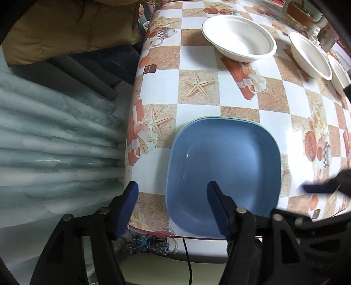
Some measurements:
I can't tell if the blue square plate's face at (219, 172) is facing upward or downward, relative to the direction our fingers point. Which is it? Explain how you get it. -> Normal (right, down, forward): x=-0.18, y=-0.12, z=-0.97
Fingers: x=-0.03, y=-0.22, z=0.98
Result: upward
